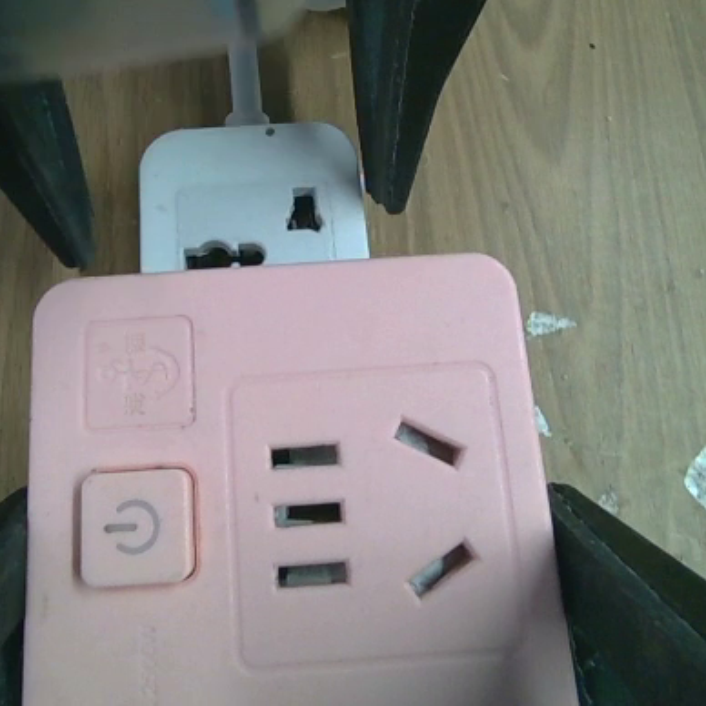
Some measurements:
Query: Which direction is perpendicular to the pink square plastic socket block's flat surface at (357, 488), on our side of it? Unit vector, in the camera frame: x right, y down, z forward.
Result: [0.08, -0.12, -0.99]
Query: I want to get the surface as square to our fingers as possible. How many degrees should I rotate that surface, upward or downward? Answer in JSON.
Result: {"turn": "down", "degrees": 38}
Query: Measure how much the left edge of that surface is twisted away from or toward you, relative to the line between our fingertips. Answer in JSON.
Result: {"direction": "toward", "degrees": 1}
